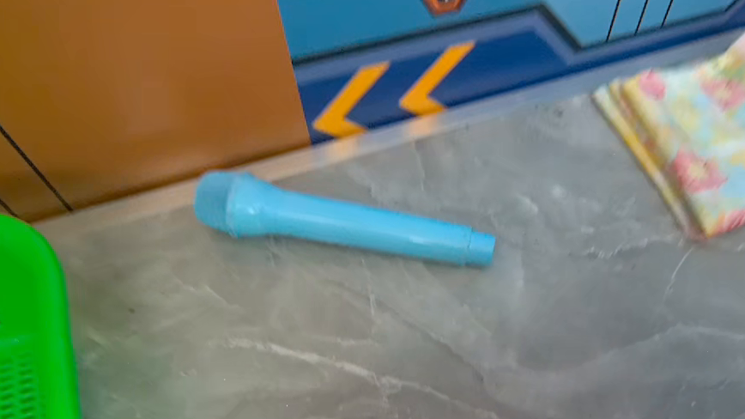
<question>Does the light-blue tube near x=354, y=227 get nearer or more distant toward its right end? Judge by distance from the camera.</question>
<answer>Nearer.</answer>
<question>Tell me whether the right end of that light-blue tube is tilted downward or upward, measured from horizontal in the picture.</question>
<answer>Down.</answer>
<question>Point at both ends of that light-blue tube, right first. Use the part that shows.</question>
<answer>x=493, y=253 and x=194, y=197</answer>
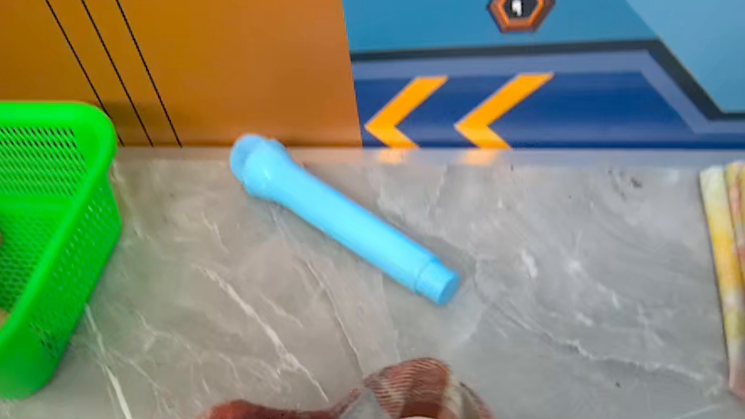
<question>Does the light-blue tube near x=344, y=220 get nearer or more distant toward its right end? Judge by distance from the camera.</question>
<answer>Nearer.</answer>
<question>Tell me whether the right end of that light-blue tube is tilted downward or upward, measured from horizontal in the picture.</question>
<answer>Down.</answer>
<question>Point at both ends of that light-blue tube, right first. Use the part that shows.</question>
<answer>x=453, y=293 and x=233, y=146</answer>
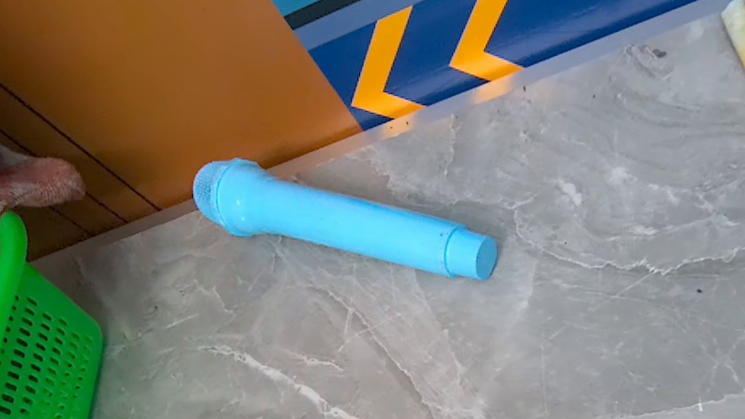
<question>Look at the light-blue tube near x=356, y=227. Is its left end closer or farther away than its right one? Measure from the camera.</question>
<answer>Farther away.</answer>
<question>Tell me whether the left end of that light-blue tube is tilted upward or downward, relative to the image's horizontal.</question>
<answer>Up.</answer>
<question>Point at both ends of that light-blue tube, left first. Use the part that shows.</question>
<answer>x=193, y=190 and x=496, y=260</answer>
